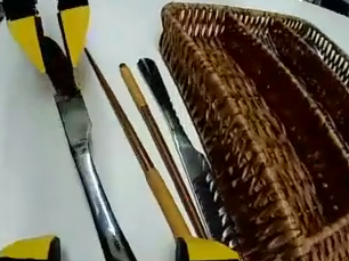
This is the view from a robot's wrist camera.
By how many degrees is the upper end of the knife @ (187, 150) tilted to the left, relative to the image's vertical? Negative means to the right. 24
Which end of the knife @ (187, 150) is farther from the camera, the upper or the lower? the upper end
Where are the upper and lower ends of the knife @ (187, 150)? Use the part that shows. (142, 58) and (225, 244)
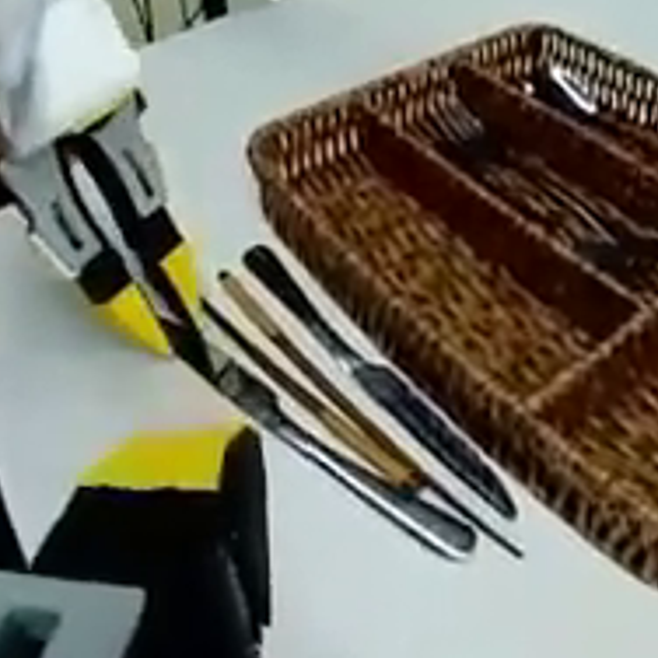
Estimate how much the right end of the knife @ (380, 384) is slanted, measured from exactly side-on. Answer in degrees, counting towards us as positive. 35
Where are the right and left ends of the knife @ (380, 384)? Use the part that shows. (522, 505) and (248, 252)
